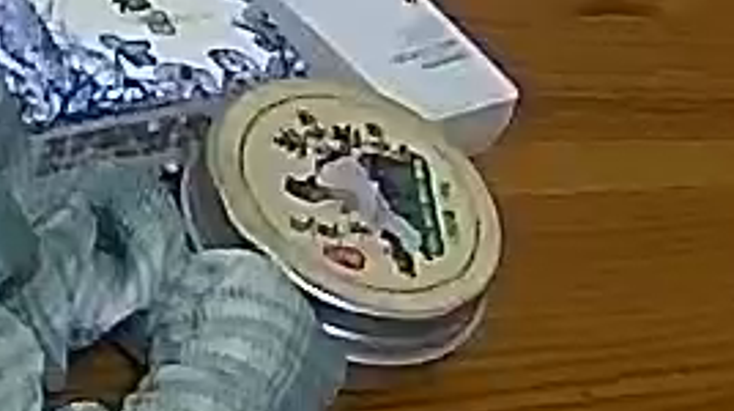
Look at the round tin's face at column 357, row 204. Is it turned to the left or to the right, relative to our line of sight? to the right
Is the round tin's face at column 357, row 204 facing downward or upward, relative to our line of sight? upward
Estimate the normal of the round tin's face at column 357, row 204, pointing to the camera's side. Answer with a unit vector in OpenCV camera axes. x=0.37, y=-0.68, z=-0.63
